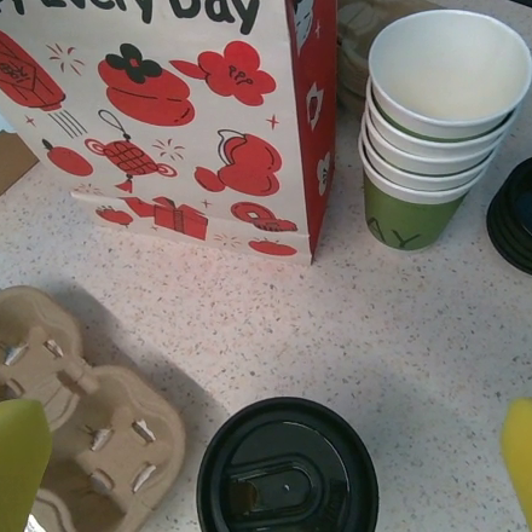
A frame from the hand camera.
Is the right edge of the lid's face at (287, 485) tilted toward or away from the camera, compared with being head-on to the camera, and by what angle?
4° toward
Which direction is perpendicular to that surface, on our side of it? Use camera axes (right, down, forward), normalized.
x=-0.11, y=-0.40, z=-0.91
